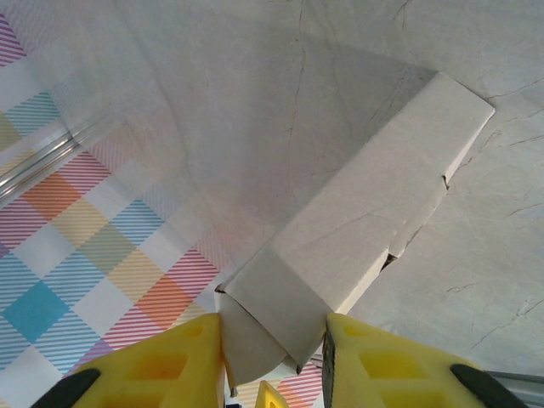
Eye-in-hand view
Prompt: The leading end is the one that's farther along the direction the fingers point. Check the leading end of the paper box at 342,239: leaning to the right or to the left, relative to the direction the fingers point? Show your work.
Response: Ends: upper 473,93; lower 219,373
Axis, lower to upper (right, down, forward): (0.68, -0.63, 0.38)
Fingers: (-0.01, -0.44, 0.90)
Result: Right.

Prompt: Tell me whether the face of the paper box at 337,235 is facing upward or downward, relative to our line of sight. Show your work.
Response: Normal (right, down, forward): (0.06, -0.47, -0.88)
Result: Up.

